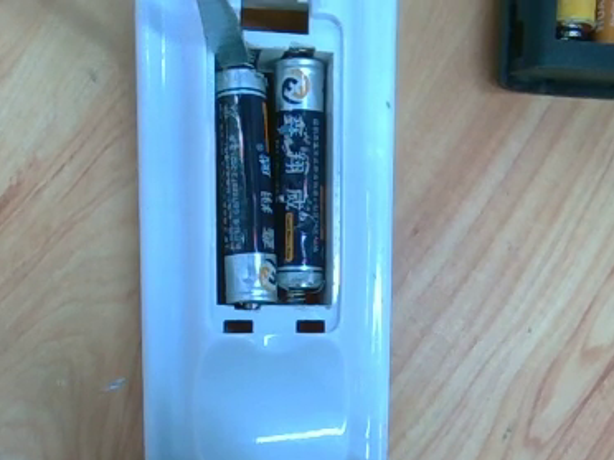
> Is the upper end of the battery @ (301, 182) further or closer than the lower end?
further
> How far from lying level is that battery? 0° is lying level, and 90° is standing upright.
2 degrees
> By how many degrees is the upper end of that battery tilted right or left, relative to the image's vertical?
0 degrees
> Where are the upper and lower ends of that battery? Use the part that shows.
(301, 50) and (302, 302)
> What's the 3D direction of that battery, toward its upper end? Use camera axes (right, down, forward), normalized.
x=-0.01, y=-0.99, z=0.10
